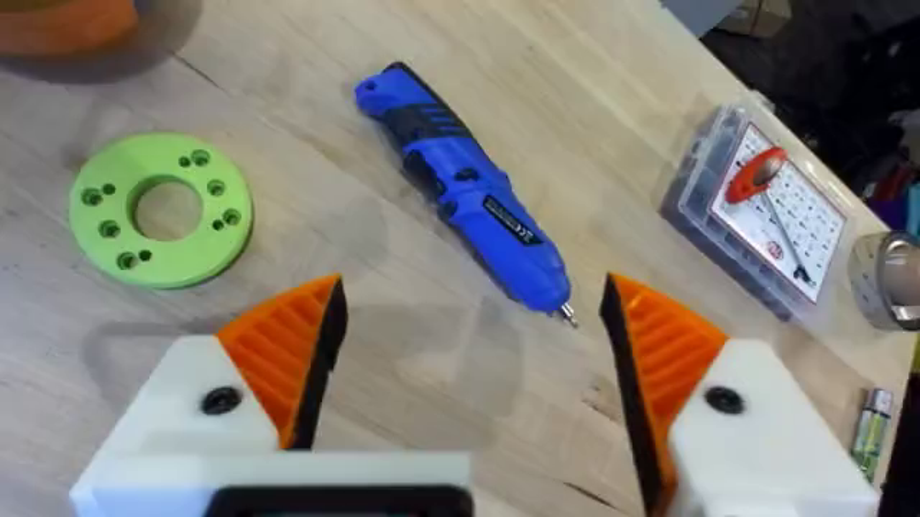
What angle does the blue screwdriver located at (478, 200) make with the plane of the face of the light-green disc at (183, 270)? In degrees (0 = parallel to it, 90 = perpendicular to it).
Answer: 3°
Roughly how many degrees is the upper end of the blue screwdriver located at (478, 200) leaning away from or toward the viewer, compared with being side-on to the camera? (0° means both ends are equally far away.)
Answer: toward by 2°
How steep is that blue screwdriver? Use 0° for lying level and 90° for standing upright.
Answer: 3°
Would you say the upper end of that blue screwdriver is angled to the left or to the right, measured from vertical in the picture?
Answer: left
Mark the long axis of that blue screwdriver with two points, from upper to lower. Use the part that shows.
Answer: (378, 68) and (574, 327)
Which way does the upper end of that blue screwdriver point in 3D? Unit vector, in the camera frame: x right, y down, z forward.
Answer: (-0.61, -0.79, -0.10)
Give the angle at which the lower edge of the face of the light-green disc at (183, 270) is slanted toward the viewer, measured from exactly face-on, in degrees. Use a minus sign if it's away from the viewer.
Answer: 5
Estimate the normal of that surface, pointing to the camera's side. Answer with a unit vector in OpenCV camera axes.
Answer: (0.38, -0.11, -0.92)
